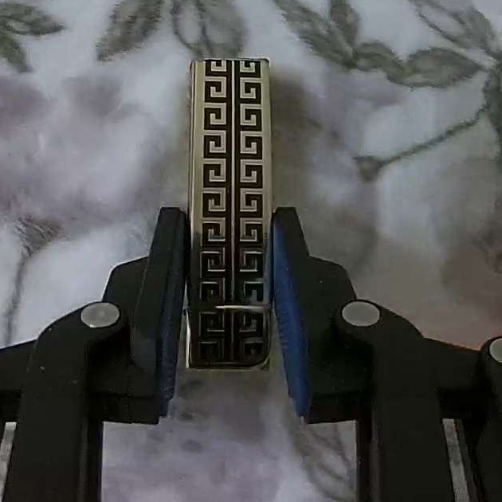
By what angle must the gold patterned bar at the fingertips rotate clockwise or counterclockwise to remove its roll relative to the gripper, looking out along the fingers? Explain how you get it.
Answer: Ends: upper column 231, row 59; lower column 228, row 368
Axis, lower to upper (right, down, forward): (0.00, -1.00, -0.03)
Fingers: (-0.06, -0.55, 0.83)
Result: turn it CCW by 1 degree
